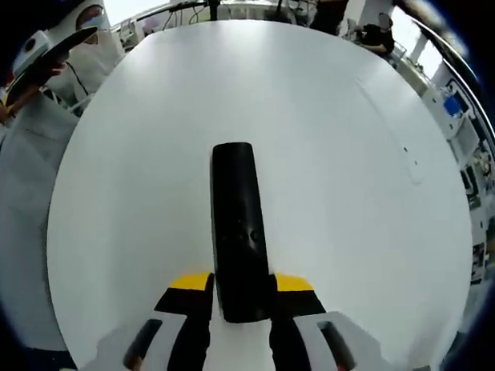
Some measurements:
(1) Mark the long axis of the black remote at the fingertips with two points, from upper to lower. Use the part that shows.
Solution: (232, 143) and (246, 322)
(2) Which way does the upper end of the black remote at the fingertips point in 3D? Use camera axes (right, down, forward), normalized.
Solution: (-0.09, -0.89, 0.45)
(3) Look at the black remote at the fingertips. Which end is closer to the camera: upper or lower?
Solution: The lower end.
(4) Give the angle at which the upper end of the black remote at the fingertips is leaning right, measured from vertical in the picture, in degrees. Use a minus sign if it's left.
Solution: -4
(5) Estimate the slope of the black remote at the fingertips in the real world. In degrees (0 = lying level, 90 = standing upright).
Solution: 5°.
